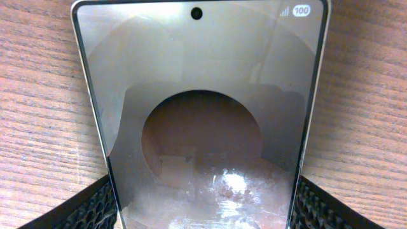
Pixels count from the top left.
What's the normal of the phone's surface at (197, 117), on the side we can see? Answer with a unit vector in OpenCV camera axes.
[-0.02, 0.33, -0.94]
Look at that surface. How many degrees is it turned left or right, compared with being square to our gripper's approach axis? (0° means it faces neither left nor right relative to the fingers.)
1 degree left
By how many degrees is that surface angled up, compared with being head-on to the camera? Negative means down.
-20
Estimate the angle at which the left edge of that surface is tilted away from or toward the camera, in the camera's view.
3 degrees away from the camera
